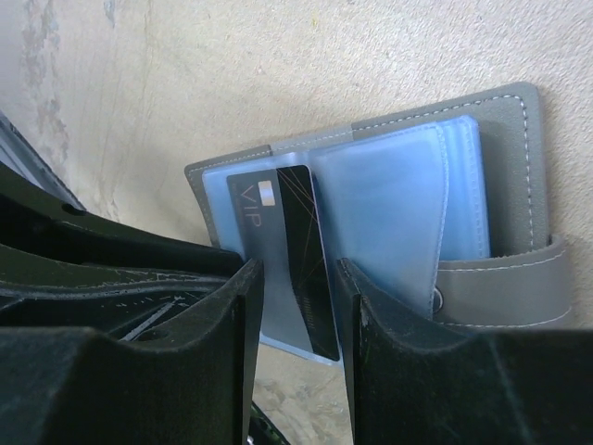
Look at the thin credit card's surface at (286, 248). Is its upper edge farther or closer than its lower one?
Closer

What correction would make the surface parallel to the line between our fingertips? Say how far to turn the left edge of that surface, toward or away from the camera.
Turn it 41° toward the camera

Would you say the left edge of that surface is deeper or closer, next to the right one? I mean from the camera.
Deeper

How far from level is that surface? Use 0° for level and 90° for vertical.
4°

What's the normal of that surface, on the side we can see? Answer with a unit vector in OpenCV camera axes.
x=-0.67, y=0.28, z=-0.69

